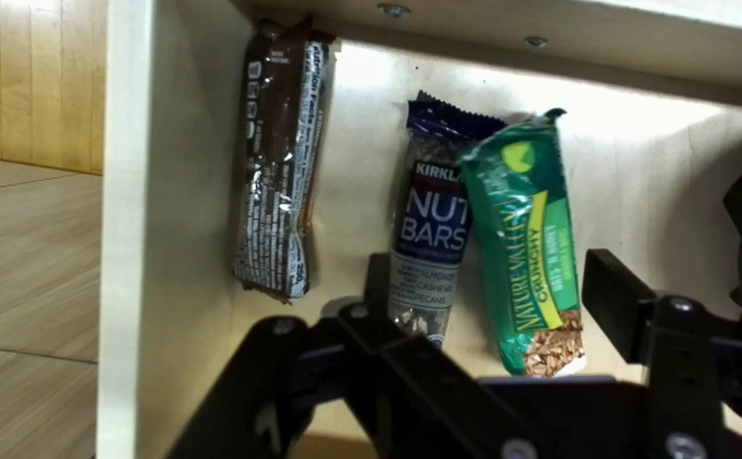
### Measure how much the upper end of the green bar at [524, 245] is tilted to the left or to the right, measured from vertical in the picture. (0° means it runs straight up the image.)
left by 9 deg

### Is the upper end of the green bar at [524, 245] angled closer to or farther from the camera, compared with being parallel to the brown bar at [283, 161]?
closer

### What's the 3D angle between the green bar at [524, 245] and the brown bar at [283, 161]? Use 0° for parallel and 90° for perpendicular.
24 deg

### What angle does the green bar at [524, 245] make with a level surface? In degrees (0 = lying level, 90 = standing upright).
1 deg

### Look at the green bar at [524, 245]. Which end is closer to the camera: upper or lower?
upper

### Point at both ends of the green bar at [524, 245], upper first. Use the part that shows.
[504, 118] and [546, 377]

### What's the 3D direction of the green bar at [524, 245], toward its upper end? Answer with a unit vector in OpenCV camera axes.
(-0.22, -0.95, -0.20)

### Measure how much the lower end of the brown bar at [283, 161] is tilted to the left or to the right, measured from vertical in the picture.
left by 9 deg

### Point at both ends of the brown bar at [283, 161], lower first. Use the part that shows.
[261, 297] and [306, 17]

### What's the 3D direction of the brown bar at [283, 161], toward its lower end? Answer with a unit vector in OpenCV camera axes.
(-0.18, 0.98, 0.13)

